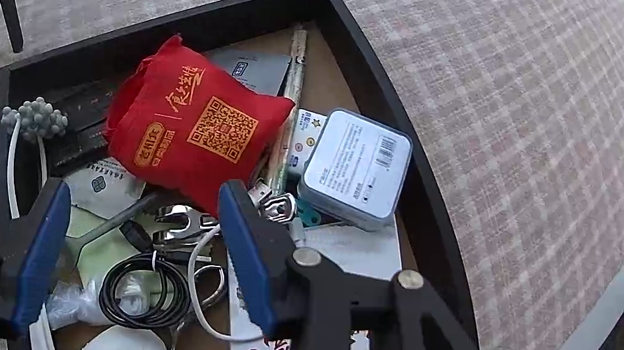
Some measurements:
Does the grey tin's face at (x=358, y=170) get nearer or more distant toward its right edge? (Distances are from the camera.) More distant.
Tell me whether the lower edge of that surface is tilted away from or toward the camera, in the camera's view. Toward.
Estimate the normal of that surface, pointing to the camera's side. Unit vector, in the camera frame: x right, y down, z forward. x=0.17, y=-0.41, z=-0.90
